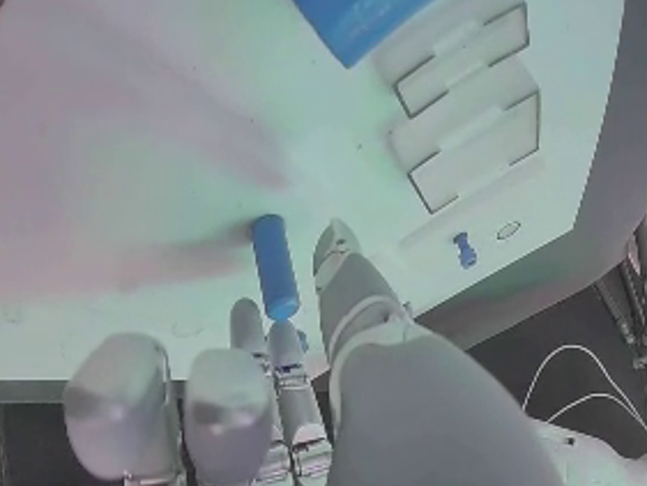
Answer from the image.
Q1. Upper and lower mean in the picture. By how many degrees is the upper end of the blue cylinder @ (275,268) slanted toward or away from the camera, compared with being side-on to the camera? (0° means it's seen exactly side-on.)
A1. 34° away

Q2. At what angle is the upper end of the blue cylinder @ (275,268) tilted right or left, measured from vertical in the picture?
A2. 12° left

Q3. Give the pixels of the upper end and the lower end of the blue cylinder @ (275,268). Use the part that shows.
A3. (264,215) and (286,319)

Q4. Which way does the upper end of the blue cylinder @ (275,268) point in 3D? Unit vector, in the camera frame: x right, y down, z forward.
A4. (-0.27, -0.78, 0.57)

